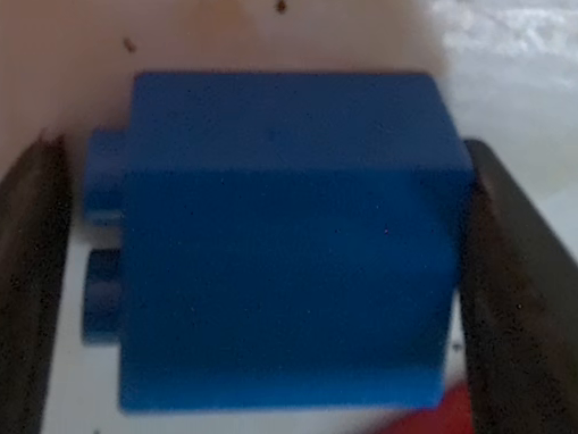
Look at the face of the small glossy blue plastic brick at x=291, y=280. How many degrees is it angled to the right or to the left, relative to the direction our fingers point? Right by 3°.
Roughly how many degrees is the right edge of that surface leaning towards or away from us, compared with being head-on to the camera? Away by 7°.
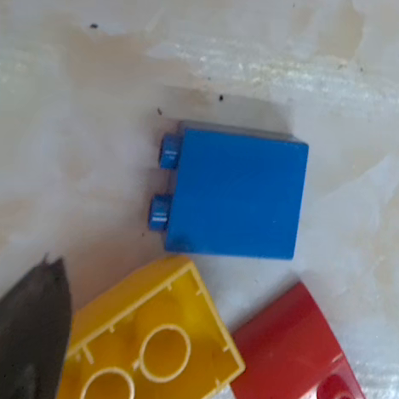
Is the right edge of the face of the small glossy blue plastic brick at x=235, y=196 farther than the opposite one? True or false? True.
